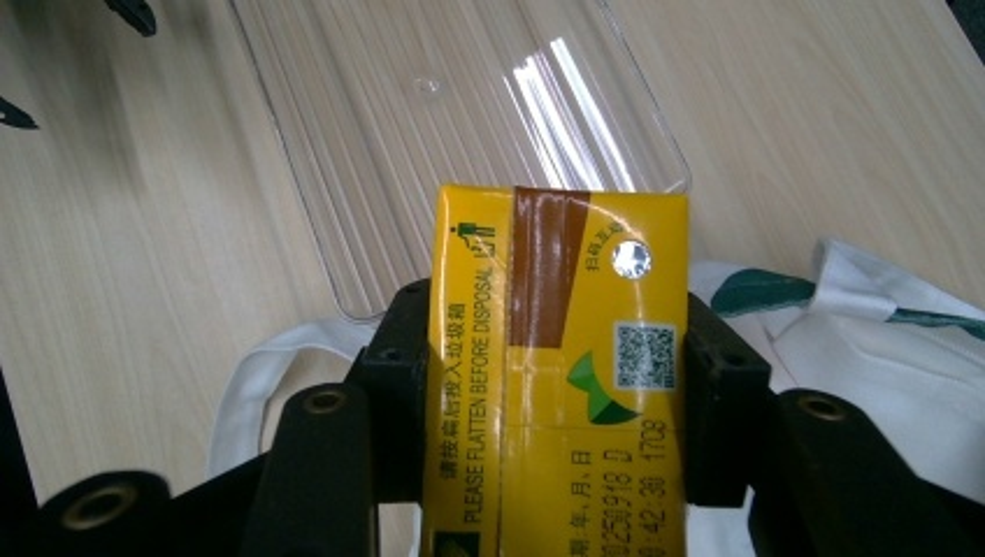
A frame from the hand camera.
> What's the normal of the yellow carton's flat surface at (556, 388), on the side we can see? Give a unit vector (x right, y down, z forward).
[-0.01, -0.10, -0.99]
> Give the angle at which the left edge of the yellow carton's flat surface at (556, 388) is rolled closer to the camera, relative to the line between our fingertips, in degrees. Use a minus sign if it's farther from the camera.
-1
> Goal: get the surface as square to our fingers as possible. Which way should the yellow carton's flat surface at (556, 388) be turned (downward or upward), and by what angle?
Turn it 24° down
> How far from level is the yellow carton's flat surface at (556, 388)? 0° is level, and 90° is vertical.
6°
